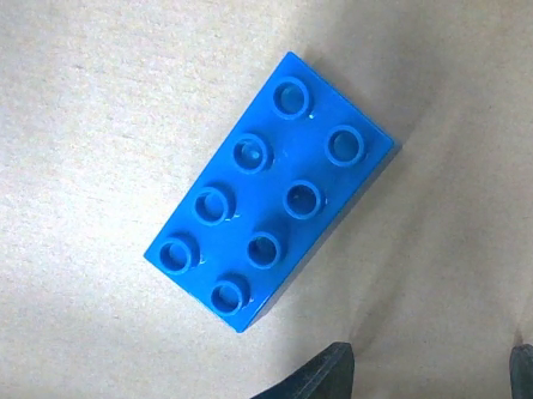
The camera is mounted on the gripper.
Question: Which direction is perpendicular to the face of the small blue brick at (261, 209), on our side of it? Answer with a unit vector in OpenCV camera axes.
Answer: x=-0.29, y=0.05, z=-0.95

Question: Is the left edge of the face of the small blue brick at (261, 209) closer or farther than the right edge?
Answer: farther

